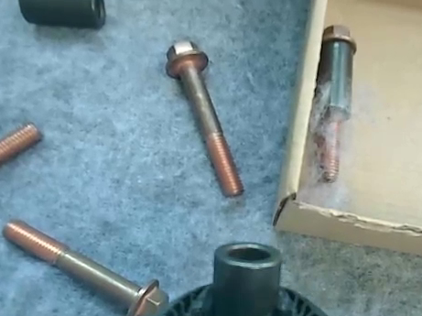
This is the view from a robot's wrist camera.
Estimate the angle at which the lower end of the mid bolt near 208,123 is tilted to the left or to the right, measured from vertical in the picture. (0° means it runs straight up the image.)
20 deg right
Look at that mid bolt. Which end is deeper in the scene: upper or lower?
upper
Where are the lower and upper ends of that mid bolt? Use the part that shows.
235,196 and 178,42
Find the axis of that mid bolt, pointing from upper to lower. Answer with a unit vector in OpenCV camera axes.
[0.32, 0.90, -0.29]
